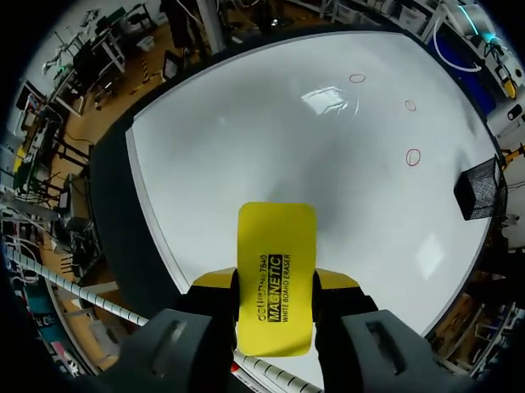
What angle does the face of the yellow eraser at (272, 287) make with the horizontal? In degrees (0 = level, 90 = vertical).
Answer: 6°
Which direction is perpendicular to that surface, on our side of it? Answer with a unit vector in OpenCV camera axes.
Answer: (-0.03, -0.28, -0.96)
